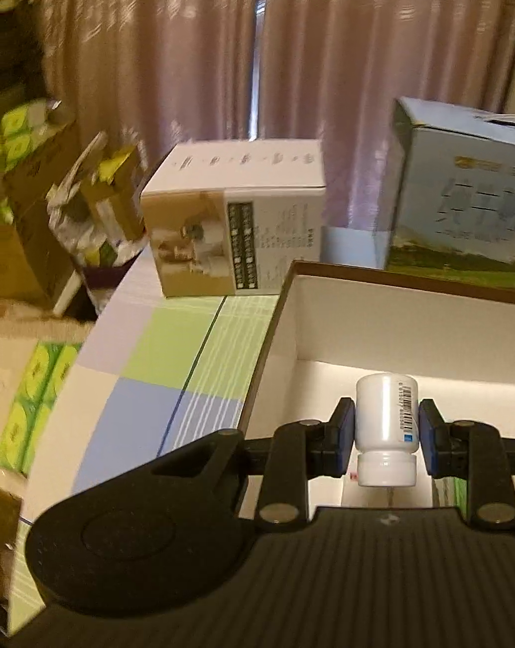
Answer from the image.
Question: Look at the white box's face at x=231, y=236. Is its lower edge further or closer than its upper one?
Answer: further

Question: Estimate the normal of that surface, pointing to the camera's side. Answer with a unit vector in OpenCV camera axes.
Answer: [-0.05, 0.74, -0.68]

